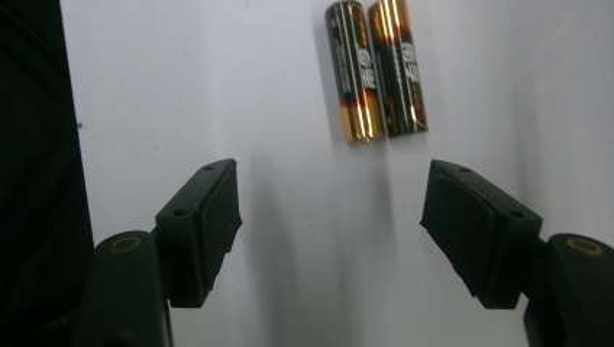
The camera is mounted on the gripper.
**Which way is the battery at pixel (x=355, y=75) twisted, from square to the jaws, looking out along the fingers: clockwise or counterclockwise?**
Counterclockwise

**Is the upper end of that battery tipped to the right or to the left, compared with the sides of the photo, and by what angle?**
To the left by 10°

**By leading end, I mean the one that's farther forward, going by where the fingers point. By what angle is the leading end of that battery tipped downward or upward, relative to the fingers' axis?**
Upward by 70°

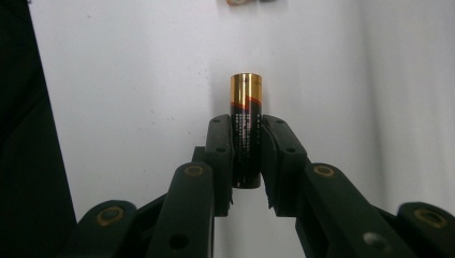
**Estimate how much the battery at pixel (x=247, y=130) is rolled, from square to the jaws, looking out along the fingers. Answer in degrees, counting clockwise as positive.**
0

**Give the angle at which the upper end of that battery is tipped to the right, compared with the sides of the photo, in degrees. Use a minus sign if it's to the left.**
1

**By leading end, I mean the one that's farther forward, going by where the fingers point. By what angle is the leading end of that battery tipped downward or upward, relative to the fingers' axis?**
Upward by 74°

